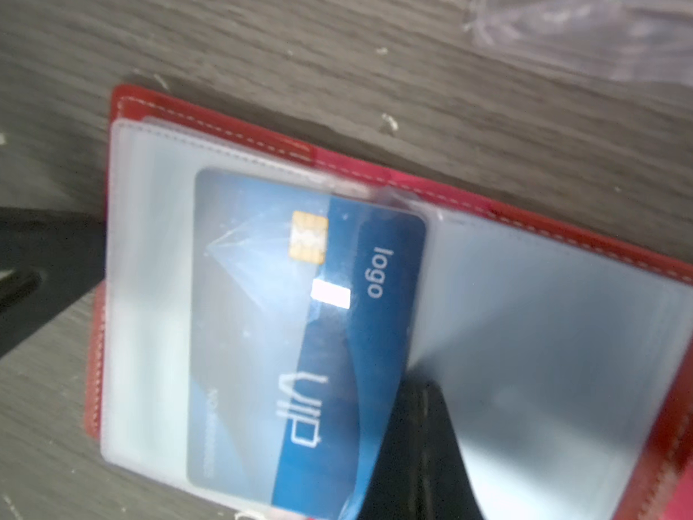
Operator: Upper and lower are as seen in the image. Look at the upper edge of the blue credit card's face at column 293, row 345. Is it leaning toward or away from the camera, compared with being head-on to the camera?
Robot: toward the camera
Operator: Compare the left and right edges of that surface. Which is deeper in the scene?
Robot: the left edge
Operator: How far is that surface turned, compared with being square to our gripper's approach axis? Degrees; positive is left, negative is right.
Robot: 10
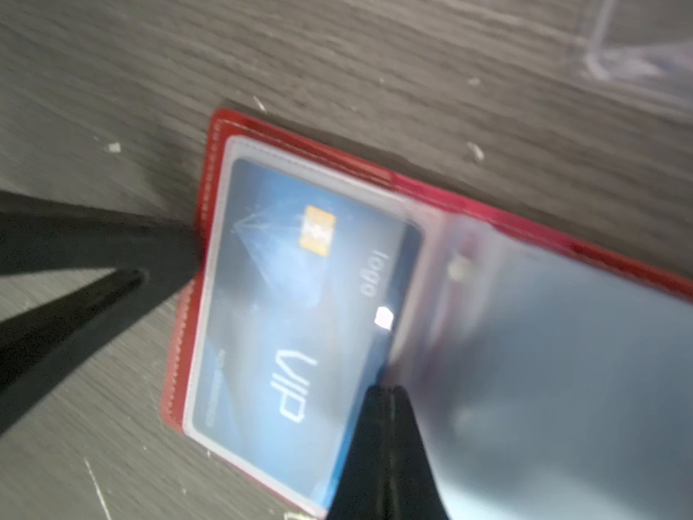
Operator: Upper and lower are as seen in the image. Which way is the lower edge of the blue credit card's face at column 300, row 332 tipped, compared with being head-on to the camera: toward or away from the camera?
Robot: away from the camera
